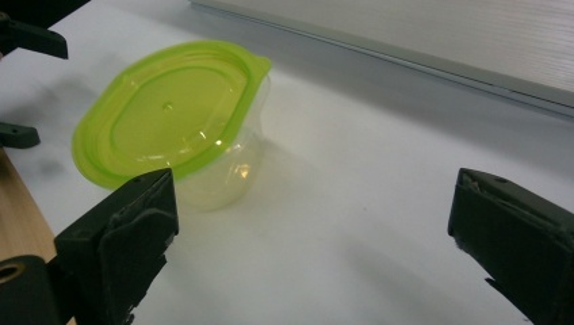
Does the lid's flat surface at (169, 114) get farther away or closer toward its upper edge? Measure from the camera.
Farther away.
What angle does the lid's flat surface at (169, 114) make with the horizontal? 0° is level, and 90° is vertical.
3°.
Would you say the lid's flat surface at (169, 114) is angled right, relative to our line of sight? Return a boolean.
False
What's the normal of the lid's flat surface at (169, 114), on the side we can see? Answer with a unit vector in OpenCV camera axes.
[-0.19, -0.52, -0.83]
